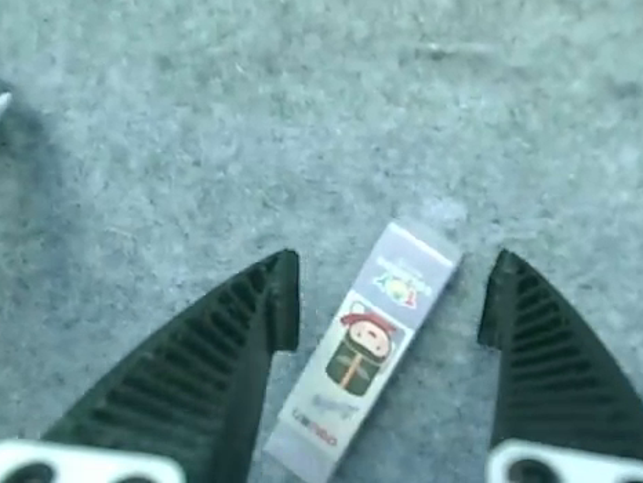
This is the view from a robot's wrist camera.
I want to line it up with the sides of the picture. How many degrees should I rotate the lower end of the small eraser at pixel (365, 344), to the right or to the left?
turn it right by 30 deg
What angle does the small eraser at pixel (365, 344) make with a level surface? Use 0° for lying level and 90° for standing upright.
2 deg
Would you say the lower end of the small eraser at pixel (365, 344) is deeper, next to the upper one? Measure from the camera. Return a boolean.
true
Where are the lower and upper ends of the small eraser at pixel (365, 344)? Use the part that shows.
(292, 471) and (430, 229)
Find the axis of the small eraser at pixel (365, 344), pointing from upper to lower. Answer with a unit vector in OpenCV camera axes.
(-0.44, 0.83, 0.35)
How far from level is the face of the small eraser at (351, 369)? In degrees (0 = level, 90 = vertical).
3 deg
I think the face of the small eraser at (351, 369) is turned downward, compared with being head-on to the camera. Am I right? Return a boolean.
true
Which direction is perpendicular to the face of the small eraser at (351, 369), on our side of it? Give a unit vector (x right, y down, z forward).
(-0.32, 0.23, -0.92)
